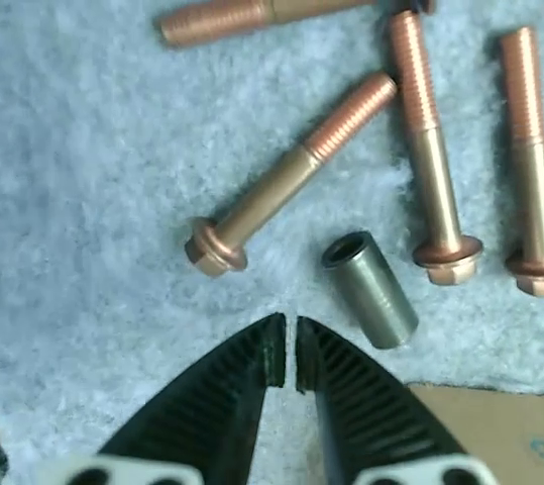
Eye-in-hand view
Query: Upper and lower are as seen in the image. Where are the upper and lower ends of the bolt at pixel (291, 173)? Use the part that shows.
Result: (388, 75) and (197, 267)
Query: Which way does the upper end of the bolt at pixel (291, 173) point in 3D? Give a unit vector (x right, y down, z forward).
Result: (0.69, -0.67, -0.26)
